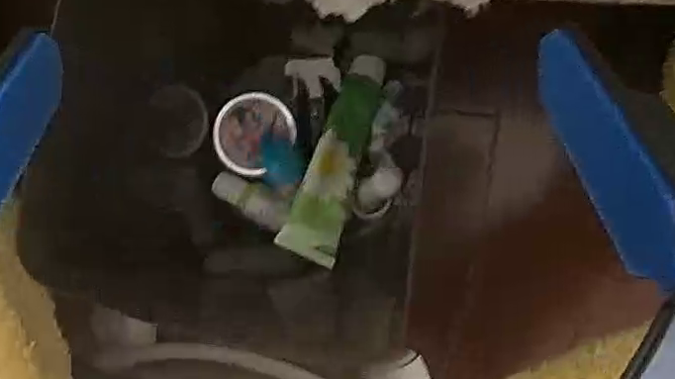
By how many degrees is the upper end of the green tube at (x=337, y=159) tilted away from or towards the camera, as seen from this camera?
3° away
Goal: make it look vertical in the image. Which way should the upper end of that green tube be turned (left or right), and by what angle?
Turn it 18° left
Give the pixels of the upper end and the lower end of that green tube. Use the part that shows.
(x=369, y=55) and (x=302, y=260)
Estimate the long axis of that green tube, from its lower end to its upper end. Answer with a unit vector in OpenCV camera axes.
[0.29, -0.96, 0.01]
